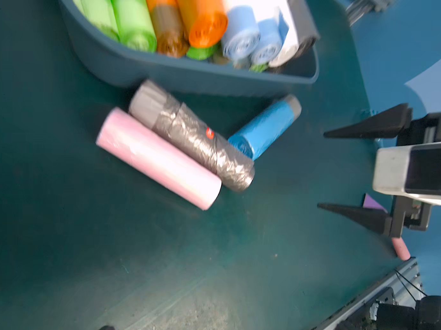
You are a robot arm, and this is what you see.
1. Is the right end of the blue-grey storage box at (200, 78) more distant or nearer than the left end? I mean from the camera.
more distant
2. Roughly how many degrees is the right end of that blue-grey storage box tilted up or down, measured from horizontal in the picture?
7° down
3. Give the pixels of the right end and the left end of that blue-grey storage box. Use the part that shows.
(313, 92) and (70, 61)
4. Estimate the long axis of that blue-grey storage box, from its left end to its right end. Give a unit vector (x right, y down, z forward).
(0.77, -0.13, 0.63)
